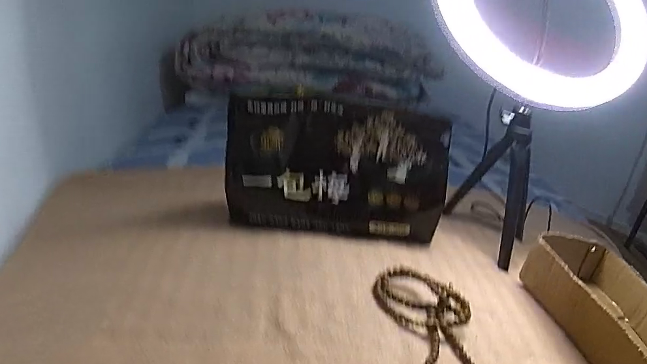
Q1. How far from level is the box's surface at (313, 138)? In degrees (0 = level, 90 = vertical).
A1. 73 deg

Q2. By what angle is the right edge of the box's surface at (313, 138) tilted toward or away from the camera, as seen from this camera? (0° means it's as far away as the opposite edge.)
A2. 3 deg away

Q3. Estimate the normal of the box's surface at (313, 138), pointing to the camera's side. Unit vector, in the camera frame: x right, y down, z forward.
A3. x=0.08, y=0.09, z=-0.99

